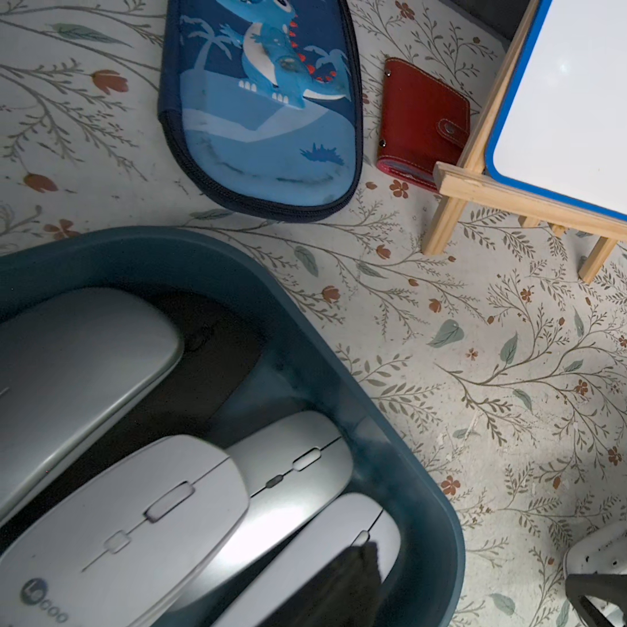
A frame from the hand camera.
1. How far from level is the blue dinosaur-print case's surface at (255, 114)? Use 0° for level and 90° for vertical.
5 degrees
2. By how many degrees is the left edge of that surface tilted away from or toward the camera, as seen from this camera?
1 degree toward
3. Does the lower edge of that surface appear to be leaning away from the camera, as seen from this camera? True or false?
false
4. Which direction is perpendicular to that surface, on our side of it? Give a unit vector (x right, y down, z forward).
x=0.04, y=-0.27, z=-0.96
